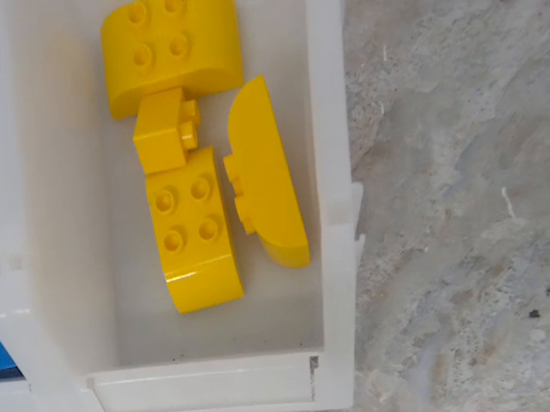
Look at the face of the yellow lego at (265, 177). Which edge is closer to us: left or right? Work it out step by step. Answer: Normal (right, down, forward): x=-0.15, y=-0.32, z=-0.94
Result: Right
